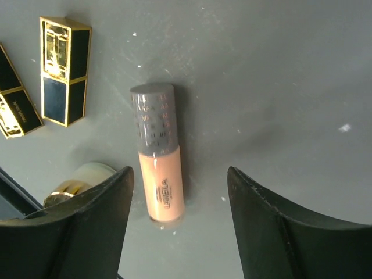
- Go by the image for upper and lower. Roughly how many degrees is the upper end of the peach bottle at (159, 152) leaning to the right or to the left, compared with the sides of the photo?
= 7 degrees left
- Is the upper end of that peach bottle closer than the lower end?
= Yes
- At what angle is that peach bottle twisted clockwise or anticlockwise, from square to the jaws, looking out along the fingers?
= 5 degrees anticlockwise
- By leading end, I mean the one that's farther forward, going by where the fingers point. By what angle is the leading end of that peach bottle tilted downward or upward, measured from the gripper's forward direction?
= 61 degrees up
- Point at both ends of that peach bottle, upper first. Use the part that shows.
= (152, 83) and (168, 222)
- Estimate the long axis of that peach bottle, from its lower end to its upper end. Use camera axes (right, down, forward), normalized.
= (-0.06, -0.93, -0.36)
